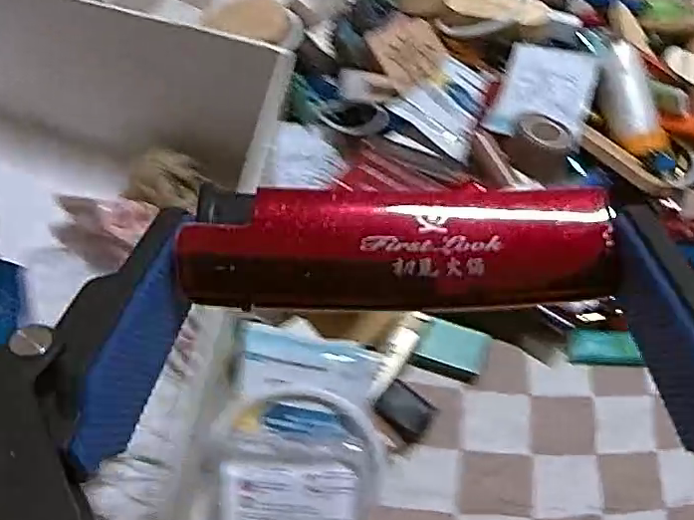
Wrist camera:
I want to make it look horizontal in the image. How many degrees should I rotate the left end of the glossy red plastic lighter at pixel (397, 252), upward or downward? turn it 2 degrees up
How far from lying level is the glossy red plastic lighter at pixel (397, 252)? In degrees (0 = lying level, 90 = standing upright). 8 degrees
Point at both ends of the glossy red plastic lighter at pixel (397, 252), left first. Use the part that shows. (177, 249) and (616, 237)
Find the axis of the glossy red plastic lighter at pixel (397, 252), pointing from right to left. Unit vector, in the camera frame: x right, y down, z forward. x=-1.00, y=0.01, z=0.02
